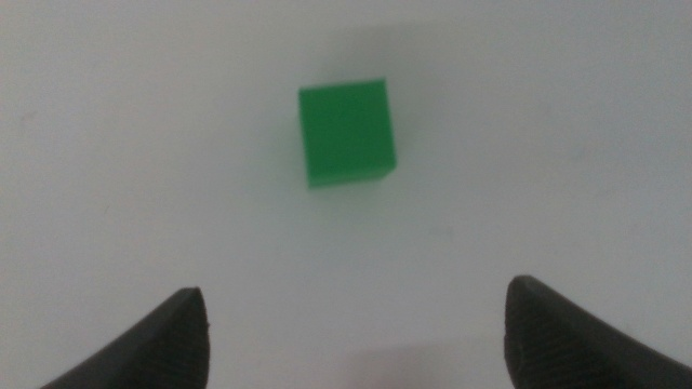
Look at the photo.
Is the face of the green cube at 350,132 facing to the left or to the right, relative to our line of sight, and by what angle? Right by 10 deg.
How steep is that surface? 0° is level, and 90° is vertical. 9 deg.
